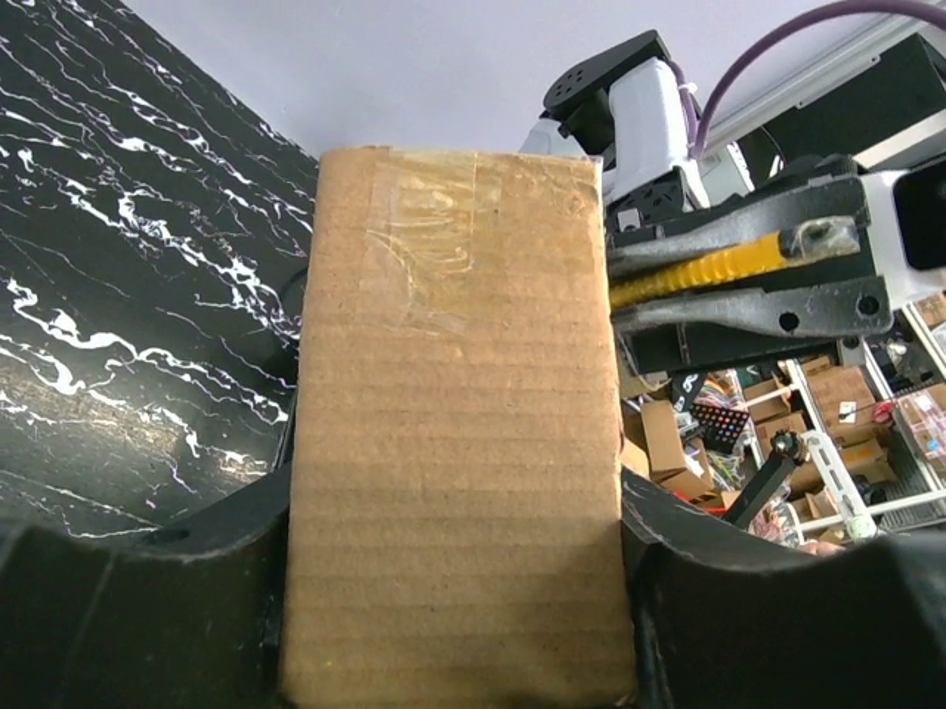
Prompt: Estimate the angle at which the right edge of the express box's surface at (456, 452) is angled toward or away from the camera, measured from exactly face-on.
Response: Away by 4°

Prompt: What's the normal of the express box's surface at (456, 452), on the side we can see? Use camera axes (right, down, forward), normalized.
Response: (0.10, -0.27, -0.96)

